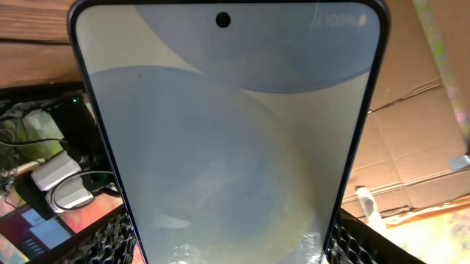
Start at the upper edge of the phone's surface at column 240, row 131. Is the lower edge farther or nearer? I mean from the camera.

Farther.

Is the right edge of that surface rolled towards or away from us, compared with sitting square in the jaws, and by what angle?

Towards us by 1°.

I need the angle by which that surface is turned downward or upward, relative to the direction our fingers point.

Downward by 1°.

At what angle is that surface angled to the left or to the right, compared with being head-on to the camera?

To the left by 1°.

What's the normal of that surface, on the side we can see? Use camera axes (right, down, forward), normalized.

x=-0.03, y=0.46, z=-0.89

